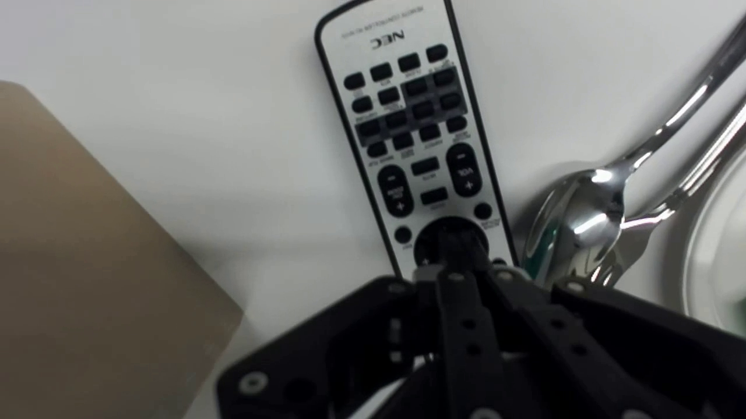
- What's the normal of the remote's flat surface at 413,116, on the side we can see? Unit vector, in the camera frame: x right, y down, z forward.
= x=-0.03, y=0.26, z=-0.97
